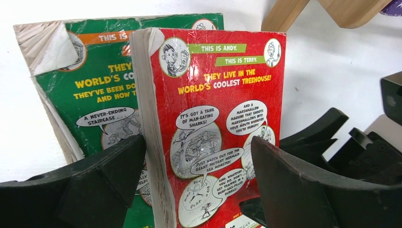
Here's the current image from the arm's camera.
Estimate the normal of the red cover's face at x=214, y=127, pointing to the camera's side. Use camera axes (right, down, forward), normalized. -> x=0.52, y=0.22, z=-0.83
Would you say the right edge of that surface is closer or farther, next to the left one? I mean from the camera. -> Farther.
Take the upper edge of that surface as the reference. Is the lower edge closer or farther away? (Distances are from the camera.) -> Farther away.
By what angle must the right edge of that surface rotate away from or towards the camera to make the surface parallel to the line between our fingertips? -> Turn it towards the camera by 33 degrees.
